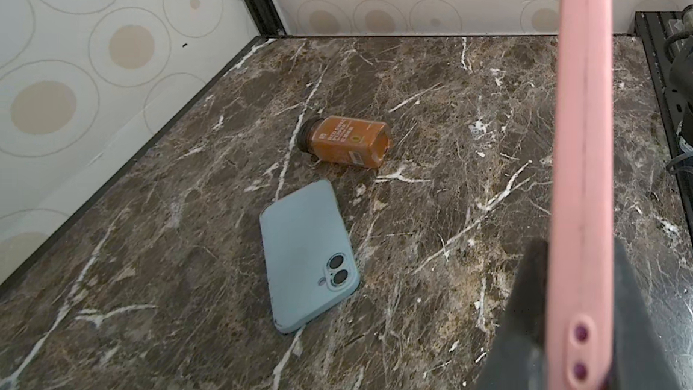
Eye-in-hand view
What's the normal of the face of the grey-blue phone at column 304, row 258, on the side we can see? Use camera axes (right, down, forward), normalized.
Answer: (-0.34, -0.60, -0.73)
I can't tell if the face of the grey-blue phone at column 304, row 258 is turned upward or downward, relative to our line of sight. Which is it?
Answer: up
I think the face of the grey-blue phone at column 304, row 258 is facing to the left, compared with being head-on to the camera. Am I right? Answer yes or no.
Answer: yes
